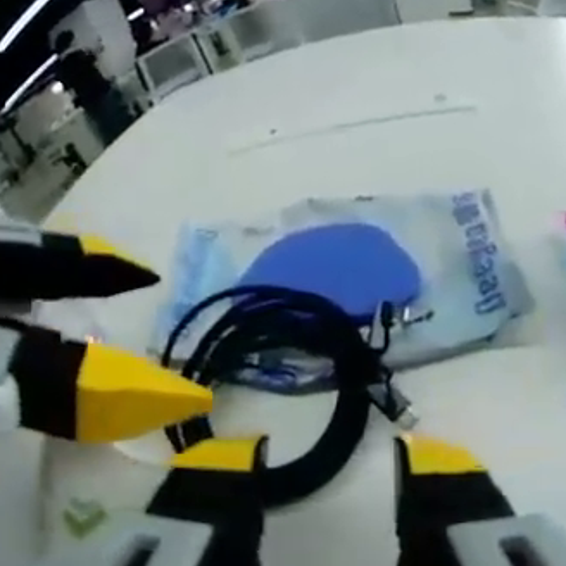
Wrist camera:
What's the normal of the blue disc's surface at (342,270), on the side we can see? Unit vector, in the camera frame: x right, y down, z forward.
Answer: [-0.35, -0.61, -0.71]
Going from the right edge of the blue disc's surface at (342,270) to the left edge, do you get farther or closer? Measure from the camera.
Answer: farther
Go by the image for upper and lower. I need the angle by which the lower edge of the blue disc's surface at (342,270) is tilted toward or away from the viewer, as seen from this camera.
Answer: 41 degrees toward
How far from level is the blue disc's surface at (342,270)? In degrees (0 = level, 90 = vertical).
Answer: 3 degrees
